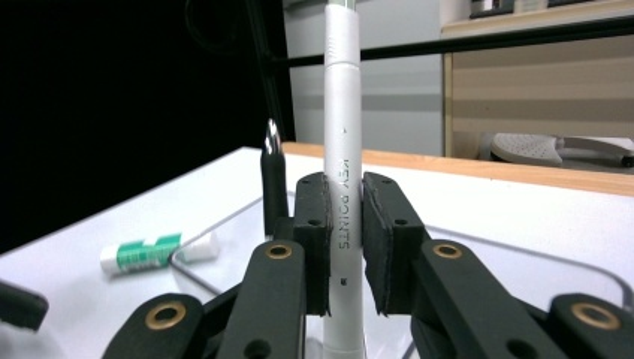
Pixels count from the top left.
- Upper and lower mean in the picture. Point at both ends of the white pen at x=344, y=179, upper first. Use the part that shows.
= x=340, y=0 and x=347, y=358
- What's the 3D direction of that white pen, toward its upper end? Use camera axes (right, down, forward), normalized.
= [0.00, -0.99, 0.17]
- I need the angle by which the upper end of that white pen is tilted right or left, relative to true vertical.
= 7° right
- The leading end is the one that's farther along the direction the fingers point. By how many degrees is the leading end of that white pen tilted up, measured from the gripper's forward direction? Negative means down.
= 62
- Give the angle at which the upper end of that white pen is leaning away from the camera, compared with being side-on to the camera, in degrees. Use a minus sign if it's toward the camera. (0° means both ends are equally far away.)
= 12
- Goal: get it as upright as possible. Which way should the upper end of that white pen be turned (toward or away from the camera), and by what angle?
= turn it 34° toward the camera
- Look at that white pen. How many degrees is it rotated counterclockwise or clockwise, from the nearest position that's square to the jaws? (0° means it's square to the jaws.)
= 1° counterclockwise
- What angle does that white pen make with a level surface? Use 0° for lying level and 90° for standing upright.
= 56°
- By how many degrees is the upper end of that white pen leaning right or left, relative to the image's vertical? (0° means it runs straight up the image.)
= 1° left
